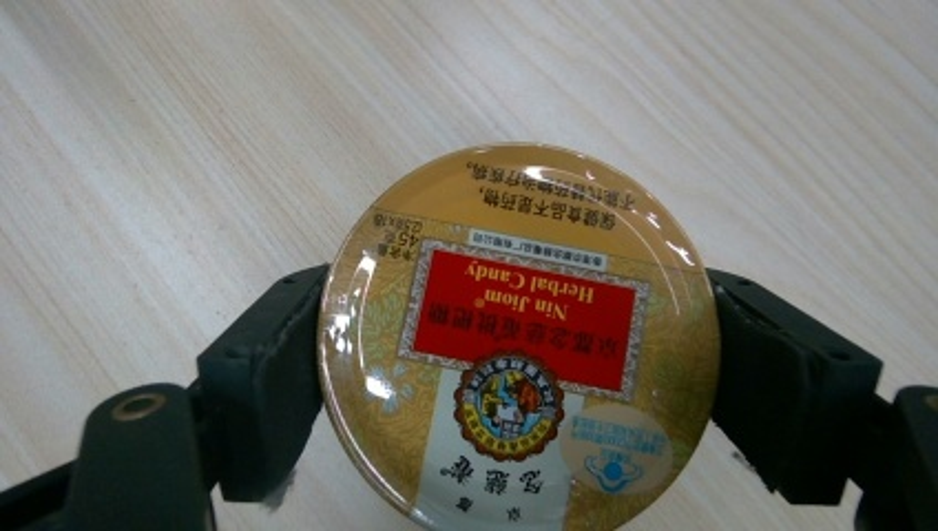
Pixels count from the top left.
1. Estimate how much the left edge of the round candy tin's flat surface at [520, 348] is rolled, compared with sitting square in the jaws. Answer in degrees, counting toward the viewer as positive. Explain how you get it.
Normal (right, down, forward): x=0.03, y=-0.13, z=-0.99
Line between the fingertips: x=1.00, y=0.01, z=0.01
Result: 1
